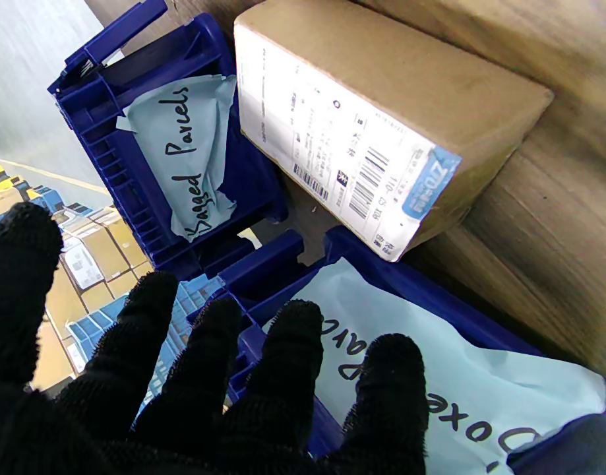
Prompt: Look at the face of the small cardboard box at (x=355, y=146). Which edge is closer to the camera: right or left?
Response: Right.

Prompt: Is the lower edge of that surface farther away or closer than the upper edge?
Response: Farther away.

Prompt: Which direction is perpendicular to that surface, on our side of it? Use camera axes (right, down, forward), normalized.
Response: [-0.77, 0.48, -0.42]

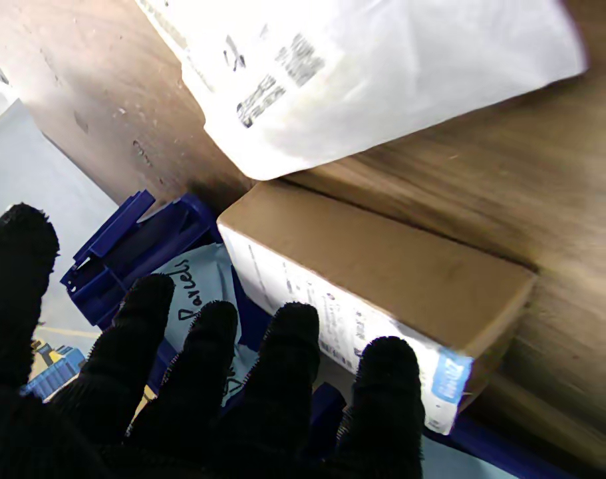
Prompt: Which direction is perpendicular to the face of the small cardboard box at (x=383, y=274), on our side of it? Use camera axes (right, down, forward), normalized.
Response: [-0.16, -0.66, -0.73]

